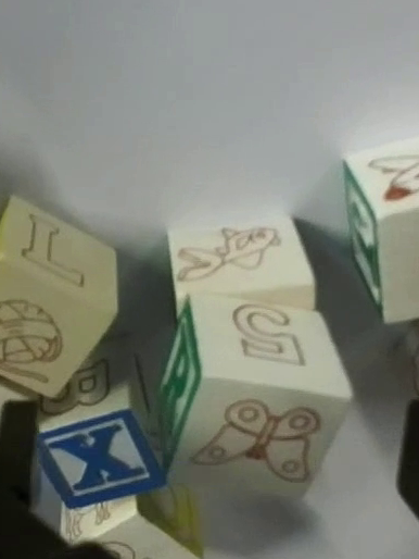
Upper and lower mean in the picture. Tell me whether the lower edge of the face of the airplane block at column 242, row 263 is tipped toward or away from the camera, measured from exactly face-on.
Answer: toward
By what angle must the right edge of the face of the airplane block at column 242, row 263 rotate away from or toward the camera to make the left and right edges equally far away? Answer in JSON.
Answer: {"turn": "away", "degrees": 5}
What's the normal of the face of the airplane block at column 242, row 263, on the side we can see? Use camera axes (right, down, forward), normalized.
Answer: (-0.06, -0.84, -0.54)
